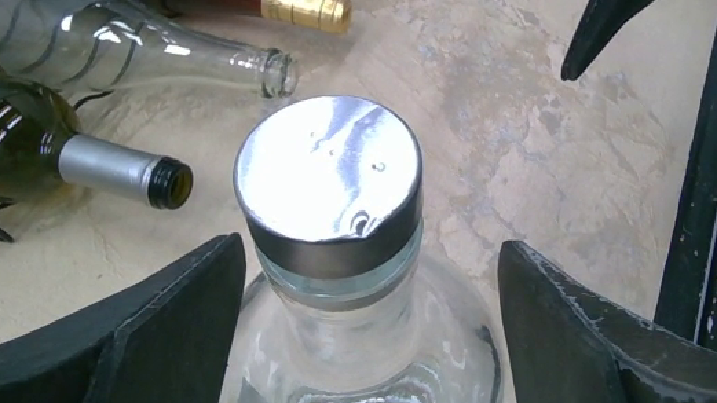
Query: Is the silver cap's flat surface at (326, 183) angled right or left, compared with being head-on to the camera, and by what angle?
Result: left by 5 deg
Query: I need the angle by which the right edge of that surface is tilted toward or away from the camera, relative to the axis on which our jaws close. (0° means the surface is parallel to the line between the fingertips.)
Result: away from the camera by 1 deg
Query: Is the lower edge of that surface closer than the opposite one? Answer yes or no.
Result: yes
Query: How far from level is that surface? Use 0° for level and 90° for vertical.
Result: 4 deg
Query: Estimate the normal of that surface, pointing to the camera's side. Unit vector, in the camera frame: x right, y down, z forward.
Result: x=-0.04, y=-0.49, z=-0.87
